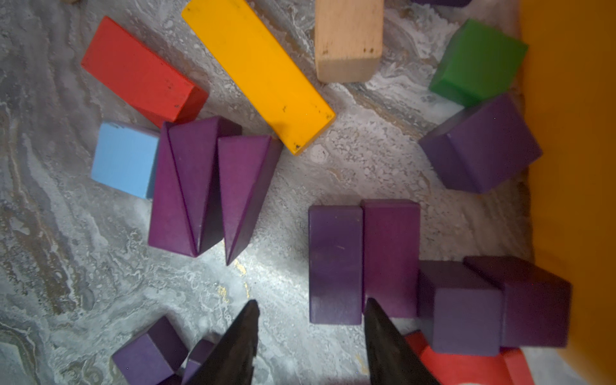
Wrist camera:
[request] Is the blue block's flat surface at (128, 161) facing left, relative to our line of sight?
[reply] Yes
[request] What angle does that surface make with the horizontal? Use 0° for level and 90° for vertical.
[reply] 0 degrees
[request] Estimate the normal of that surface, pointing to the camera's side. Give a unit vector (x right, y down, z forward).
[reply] x=-0.08, y=0.12, z=-0.99
